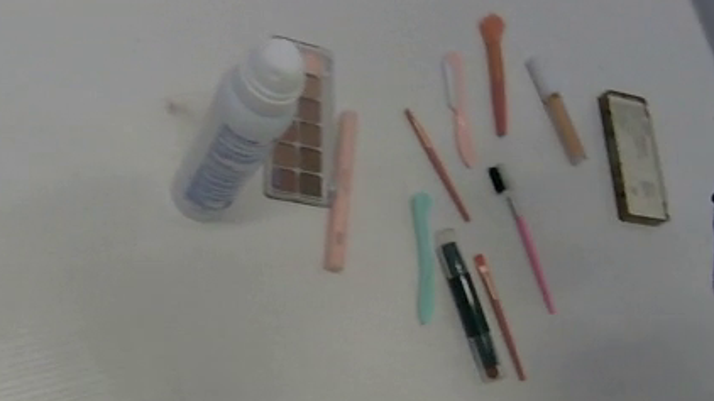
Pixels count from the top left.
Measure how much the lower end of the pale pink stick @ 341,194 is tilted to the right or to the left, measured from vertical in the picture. Left by 6°.
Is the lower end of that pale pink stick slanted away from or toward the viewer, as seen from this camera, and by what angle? Toward by 31°.
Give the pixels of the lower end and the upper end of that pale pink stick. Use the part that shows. 333,271 and 351,112
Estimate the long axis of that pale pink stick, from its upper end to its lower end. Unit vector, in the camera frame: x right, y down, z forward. [-0.08, 0.86, -0.50]
